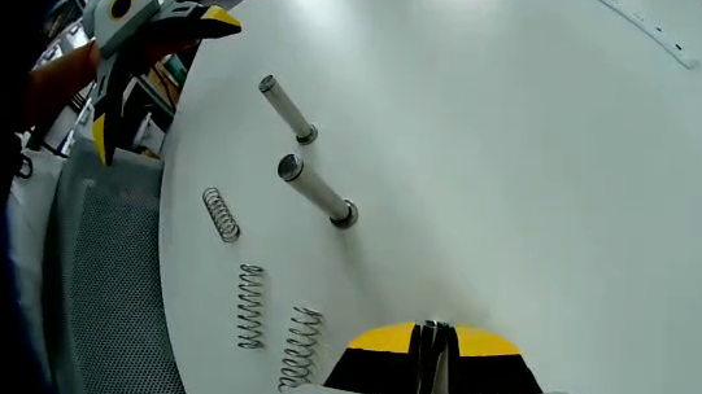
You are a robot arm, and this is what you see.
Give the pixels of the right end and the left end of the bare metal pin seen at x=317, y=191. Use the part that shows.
x=354, y=222 and x=282, y=159

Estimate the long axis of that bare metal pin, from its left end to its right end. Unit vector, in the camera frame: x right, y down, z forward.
x=0.38, y=0.39, z=0.84

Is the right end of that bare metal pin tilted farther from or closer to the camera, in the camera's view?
Farther.

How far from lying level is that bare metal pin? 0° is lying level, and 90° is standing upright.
90°.

